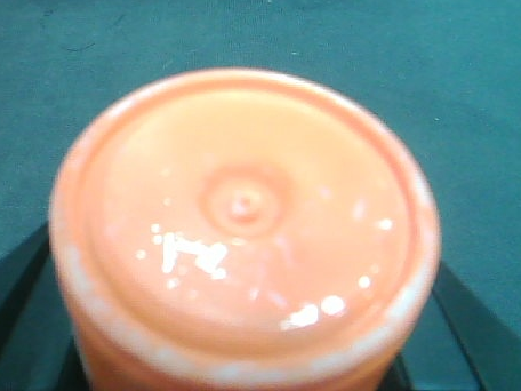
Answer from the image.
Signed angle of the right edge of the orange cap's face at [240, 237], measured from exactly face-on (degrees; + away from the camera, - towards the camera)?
3

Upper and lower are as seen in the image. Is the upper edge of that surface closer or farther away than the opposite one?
Farther away.

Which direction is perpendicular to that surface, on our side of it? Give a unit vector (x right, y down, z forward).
(0.07, -0.56, -0.83)

